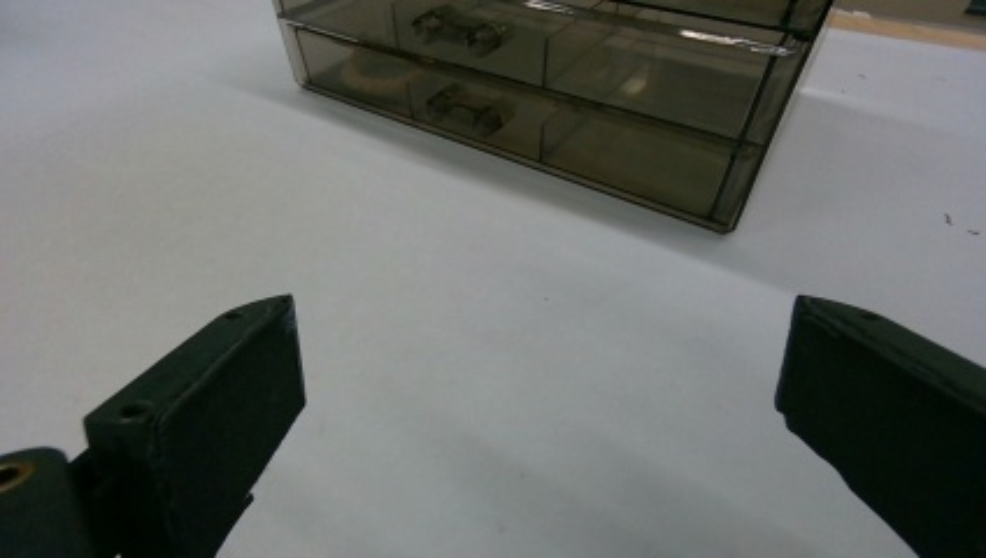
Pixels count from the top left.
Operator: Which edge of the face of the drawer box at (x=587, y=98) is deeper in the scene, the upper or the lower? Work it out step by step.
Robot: Normal (right, down, forward): x=-0.55, y=0.60, z=-0.59
Result: lower
